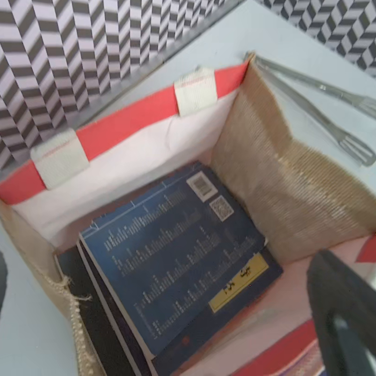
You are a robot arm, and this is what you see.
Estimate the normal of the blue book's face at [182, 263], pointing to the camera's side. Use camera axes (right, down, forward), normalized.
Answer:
(0.26, -0.39, -0.88)
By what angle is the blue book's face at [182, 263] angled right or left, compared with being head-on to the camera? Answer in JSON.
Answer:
{"direction": "right", "degrees": 14}
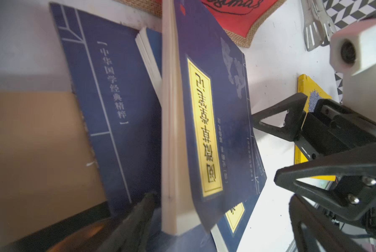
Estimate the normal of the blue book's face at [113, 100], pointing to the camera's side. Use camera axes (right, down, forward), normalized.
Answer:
(0.50, -0.19, -0.84)
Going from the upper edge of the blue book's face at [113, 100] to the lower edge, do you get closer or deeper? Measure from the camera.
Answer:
Closer.
